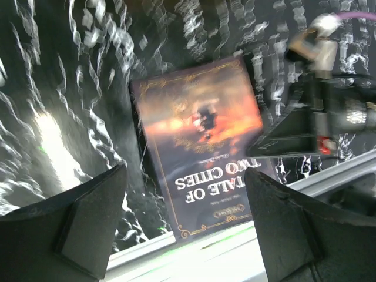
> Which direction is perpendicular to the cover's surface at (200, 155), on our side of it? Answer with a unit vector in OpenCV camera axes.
(0.03, -0.07, -1.00)
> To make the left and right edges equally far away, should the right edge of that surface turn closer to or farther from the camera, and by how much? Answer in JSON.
{"turn": "closer", "degrees": 5}
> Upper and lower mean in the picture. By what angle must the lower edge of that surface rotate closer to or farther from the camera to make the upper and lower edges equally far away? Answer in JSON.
{"turn": "none", "degrees": 0}
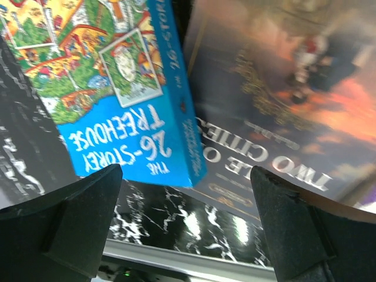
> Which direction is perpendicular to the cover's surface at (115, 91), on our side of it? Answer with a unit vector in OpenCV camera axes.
(-0.47, 0.40, -0.79)
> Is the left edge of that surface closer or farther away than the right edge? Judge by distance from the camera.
Farther away.
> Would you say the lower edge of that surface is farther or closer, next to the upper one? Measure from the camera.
Farther.
